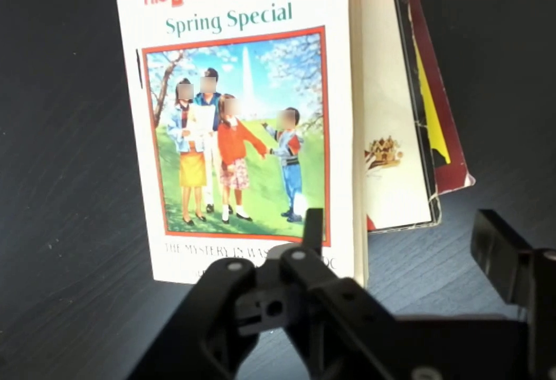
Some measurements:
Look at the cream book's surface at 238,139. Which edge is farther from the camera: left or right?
the left edge

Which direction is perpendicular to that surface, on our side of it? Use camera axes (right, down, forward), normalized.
x=-0.34, y=0.14, z=-0.93

